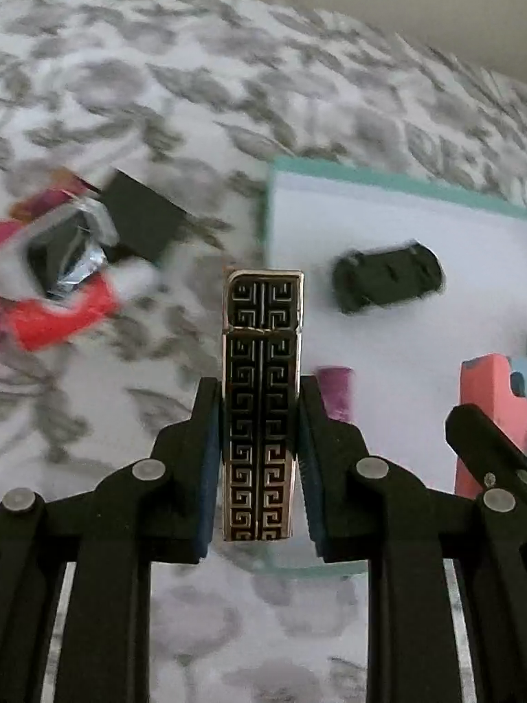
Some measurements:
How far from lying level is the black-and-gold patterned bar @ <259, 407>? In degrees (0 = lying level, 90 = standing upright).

23°

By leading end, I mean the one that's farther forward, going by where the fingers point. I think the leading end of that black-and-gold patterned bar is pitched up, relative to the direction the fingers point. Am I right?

yes

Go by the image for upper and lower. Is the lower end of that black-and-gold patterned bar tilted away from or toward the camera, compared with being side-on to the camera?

away

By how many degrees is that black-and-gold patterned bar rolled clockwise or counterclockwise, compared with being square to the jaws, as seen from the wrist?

1° counterclockwise

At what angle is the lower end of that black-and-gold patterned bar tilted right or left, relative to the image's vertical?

1° right

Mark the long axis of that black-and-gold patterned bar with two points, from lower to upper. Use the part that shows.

<260, 542> and <257, 270>

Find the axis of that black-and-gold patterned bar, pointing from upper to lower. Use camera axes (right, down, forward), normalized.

x=0.01, y=0.99, z=0.16

